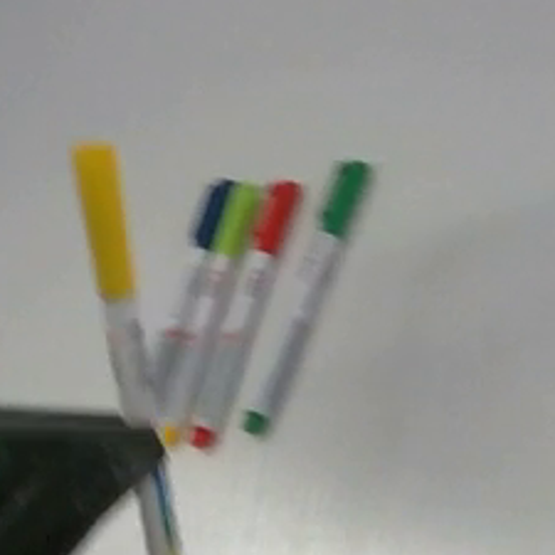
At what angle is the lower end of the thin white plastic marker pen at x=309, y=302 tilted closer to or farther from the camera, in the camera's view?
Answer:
25 deg closer
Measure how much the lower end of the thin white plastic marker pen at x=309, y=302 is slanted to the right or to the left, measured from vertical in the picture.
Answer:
19 deg left
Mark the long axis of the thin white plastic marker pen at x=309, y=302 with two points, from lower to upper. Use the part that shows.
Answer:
x=263, y=437 and x=356, y=160
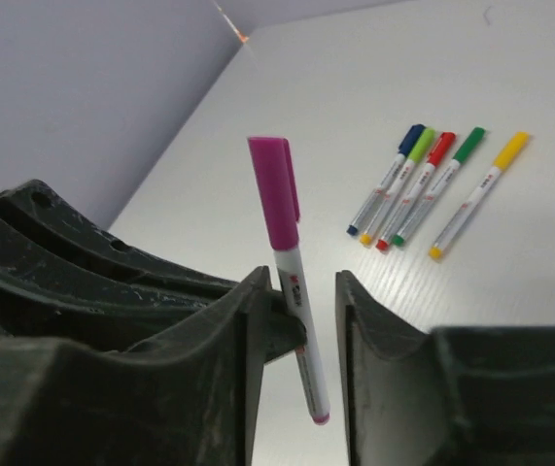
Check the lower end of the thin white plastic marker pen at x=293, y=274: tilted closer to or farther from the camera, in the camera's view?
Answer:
farther
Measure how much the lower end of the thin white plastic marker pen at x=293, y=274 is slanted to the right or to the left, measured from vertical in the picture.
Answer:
11 deg right
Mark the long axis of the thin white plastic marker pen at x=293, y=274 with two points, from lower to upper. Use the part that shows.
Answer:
x=323, y=423 and x=265, y=135
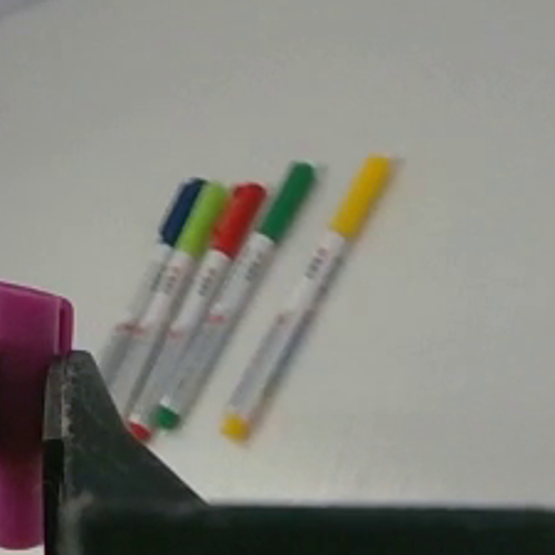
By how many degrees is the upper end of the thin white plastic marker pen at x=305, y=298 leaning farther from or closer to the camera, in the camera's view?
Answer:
17 deg farther
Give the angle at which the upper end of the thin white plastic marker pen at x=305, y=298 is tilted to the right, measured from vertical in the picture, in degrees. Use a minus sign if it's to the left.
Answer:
29
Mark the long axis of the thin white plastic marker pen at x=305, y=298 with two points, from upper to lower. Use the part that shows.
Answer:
x=383, y=156 and x=228, y=436
